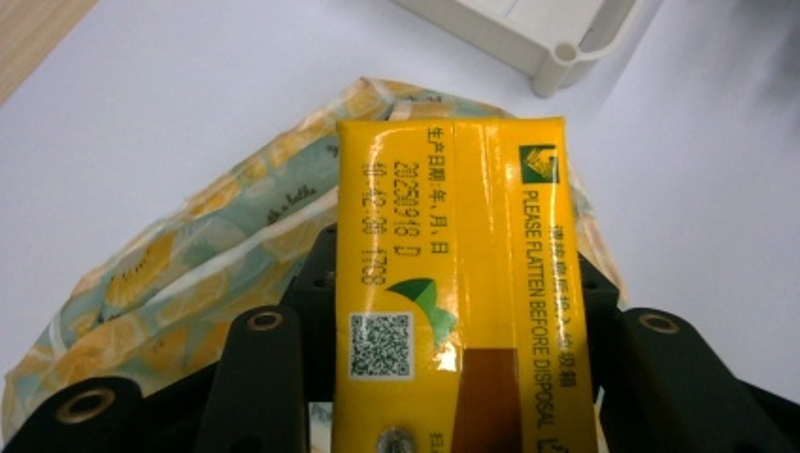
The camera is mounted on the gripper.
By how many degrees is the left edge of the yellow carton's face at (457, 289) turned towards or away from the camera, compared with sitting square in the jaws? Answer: 1° towards the camera
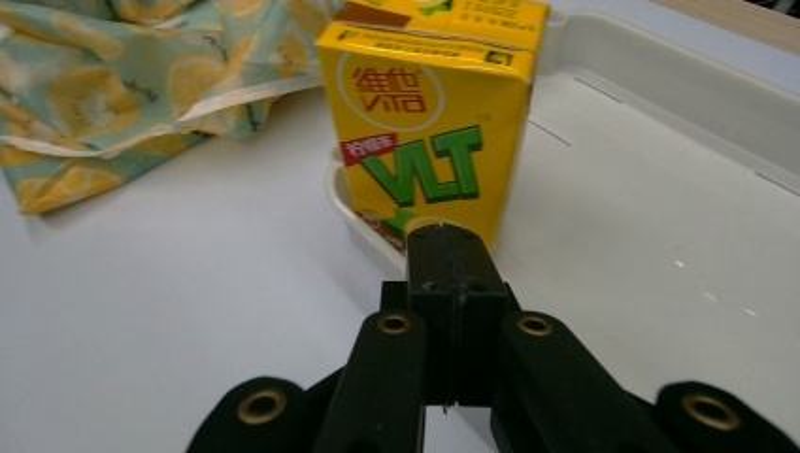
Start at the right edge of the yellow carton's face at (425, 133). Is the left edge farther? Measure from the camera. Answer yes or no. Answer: Yes
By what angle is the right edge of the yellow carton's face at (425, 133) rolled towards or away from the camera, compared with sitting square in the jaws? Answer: 18° towards the camera
